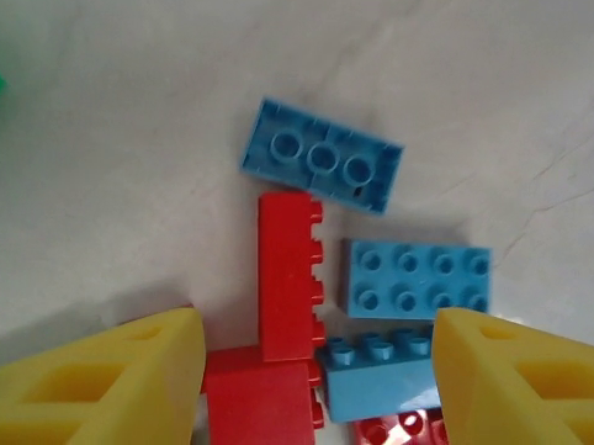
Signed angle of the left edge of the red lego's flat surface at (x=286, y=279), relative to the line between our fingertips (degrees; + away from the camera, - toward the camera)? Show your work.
Normal (right, down, forward): (0.17, 0.04, -0.99)
Line between the fingertips: (1.00, -0.01, -0.04)
Result: -12
